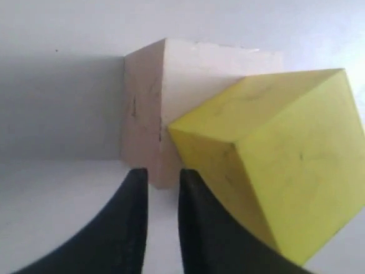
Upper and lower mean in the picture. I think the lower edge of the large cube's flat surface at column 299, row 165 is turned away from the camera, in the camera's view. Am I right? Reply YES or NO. YES
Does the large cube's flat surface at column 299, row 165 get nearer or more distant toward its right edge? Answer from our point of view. More distant
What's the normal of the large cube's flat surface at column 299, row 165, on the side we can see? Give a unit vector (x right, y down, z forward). [0.44, 0.11, -0.89]
